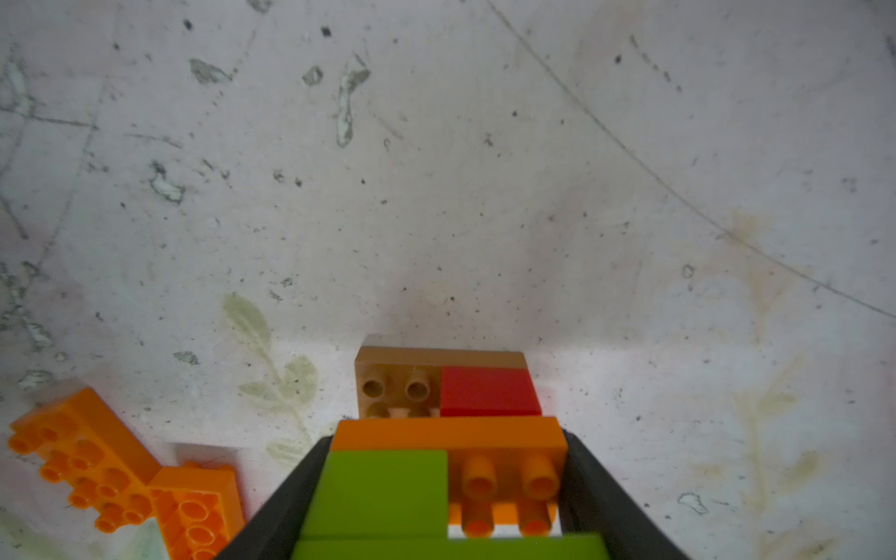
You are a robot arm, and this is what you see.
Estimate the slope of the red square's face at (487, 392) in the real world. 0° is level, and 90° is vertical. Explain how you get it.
Normal (right, down, forward): (0.02, -0.91, -0.42)
Up: (-0.01, 0.38, -0.93)
Result: 88 degrees

